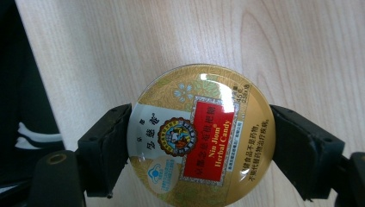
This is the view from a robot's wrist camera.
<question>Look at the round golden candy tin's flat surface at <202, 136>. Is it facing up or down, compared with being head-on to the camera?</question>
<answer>down</answer>
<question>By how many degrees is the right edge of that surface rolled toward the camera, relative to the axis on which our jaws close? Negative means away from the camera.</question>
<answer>1</answer>
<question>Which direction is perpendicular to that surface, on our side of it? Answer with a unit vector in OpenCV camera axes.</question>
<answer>x=-0.01, y=0.13, z=-0.99</answer>
